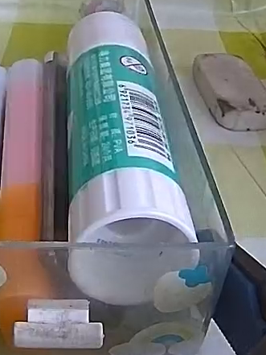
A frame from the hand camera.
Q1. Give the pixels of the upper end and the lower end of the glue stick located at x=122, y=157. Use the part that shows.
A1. x=100, y=9 and x=141, y=304

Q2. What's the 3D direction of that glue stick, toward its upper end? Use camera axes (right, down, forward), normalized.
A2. [-0.10, -0.63, 0.77]

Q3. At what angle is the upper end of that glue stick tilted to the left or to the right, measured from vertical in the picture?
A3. Left by 8°

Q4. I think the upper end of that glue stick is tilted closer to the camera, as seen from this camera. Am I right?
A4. No

